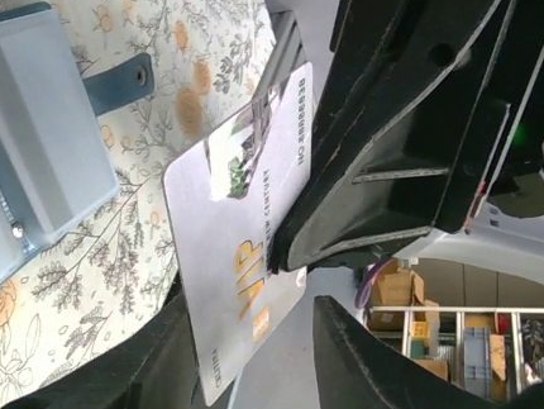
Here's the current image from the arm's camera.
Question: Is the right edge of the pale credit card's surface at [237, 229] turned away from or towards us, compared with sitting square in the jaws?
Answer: Away

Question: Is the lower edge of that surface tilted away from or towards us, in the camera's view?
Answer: Away

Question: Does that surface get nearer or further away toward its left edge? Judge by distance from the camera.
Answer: Nearer

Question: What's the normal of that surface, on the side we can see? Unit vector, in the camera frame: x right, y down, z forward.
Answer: x=0.83, y=0.34, z=-0.43

